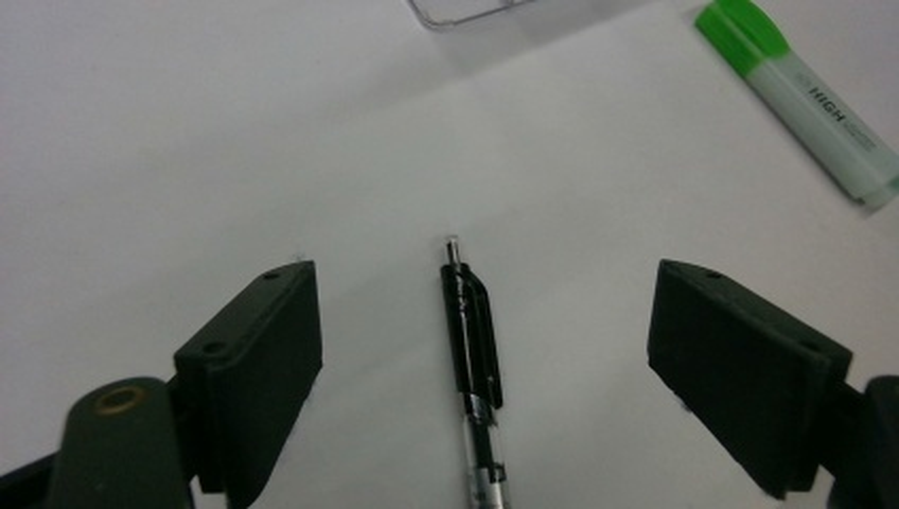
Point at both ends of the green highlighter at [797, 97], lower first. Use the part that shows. [894, 199] and [710, 3]
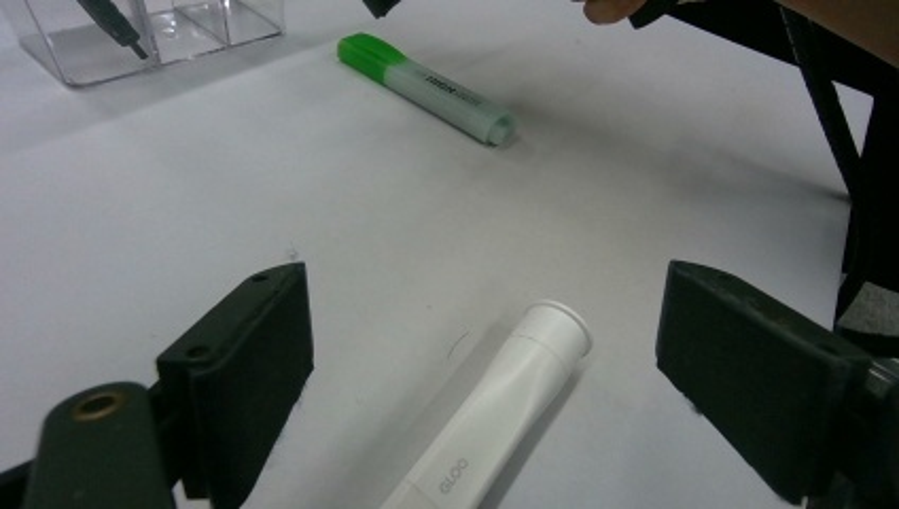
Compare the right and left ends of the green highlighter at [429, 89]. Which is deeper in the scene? the left end
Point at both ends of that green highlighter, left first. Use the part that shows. [341, 38] and [510, 137]
